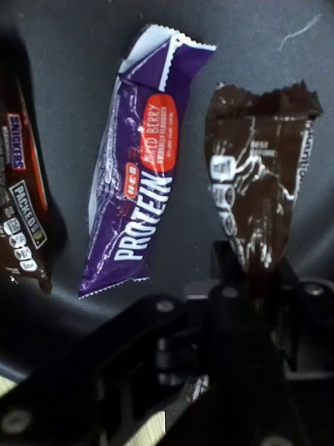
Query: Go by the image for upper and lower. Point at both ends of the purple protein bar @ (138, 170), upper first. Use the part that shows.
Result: (169, 27) and (108, 304)
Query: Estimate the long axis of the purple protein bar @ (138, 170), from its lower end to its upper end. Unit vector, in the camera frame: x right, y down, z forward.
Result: (0.23, -0.84, -0.50)
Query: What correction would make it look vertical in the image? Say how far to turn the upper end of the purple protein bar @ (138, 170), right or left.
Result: Turn it 12° left
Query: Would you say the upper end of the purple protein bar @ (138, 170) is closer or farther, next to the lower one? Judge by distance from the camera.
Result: Closer
